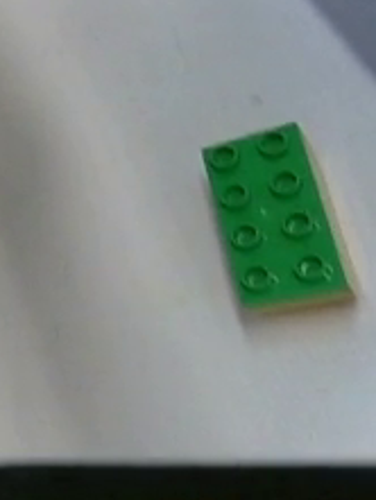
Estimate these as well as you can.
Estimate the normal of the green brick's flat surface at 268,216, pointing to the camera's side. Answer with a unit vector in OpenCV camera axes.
x=-0.26, y=-0.30, z=-0.92

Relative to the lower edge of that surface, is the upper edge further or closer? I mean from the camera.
Further.

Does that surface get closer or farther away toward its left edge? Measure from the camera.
Farther away.

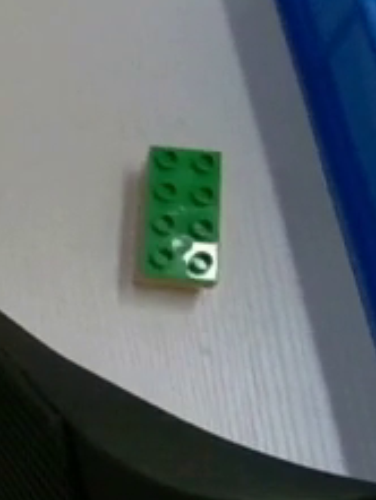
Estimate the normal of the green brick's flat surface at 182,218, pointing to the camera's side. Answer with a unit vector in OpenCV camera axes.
x=0.21, y=-0.31, z=-0.93

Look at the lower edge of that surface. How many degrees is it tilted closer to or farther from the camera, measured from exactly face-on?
Closer to the camera by 21 degrees.

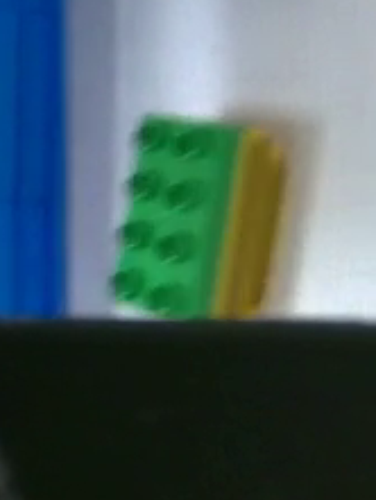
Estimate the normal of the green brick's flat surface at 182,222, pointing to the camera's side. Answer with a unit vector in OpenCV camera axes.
x=-0.65, y=-0.02, z=-0.76

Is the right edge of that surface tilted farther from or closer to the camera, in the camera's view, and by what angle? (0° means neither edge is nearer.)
Closer to the camera by 41 degrees.

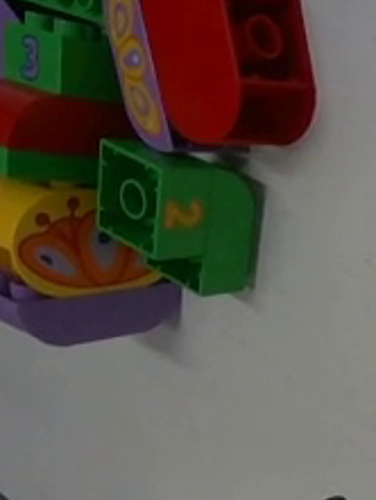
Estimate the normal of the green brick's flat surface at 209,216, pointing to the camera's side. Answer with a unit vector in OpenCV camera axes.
x=0.57, y=0.33, z=-0.75

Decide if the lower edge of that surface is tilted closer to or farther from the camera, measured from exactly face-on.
Farther from the camera.

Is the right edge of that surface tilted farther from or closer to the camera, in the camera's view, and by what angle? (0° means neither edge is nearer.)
Farther from the camera by 38 degrees.

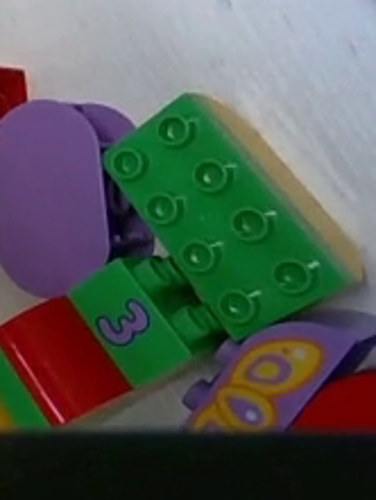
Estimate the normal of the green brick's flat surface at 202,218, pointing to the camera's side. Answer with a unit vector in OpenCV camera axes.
x=-0.35, y=0.07, z=-0.94

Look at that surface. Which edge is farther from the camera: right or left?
The left edge.

